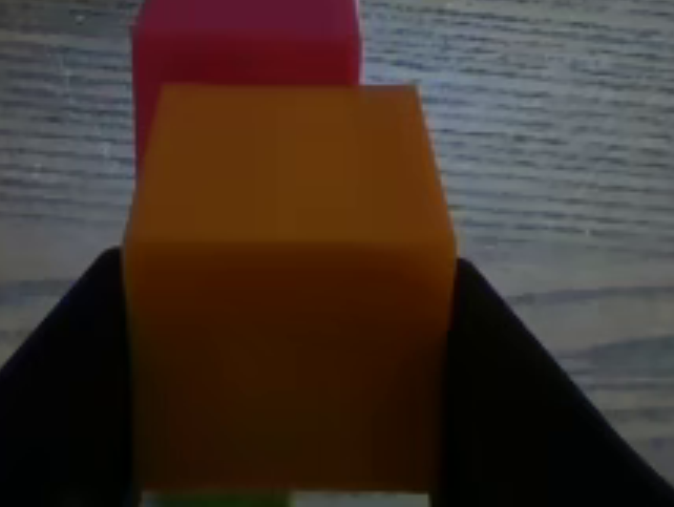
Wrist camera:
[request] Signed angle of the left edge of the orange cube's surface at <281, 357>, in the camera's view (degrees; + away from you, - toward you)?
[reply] 0
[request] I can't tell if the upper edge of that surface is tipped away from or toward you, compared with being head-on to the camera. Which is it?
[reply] Toward me
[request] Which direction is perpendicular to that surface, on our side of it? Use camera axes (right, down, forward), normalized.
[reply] (0.04, 0.47, -0.88)
